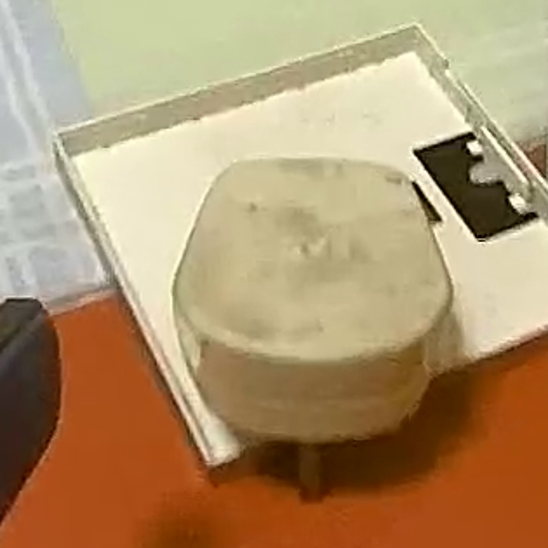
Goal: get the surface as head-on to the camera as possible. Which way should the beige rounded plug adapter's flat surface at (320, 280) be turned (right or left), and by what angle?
turn it 4° left
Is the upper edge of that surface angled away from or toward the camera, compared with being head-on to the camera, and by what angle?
43° away from the camera
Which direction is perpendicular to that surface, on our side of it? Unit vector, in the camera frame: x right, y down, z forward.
x=0.03, y=-0.68, z=-0.73
